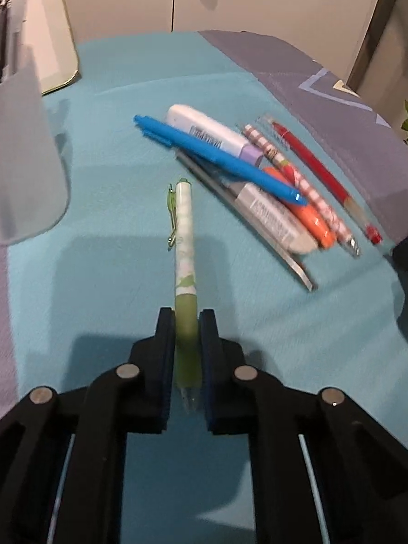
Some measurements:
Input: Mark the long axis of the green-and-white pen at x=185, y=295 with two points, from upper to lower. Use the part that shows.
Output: x=181, y=178 and x=190, y=410
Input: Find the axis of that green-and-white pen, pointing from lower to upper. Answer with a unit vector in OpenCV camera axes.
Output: x=-0.07, y=-0.86, z=0.50
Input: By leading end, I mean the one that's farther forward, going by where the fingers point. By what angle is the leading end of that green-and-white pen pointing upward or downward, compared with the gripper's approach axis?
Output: Up by 39°.
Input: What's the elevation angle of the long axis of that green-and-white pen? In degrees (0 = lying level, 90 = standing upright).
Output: 6°.
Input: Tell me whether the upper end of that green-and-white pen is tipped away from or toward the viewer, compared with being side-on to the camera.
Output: Away.
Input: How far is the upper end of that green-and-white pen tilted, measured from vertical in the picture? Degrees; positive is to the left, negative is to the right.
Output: 2
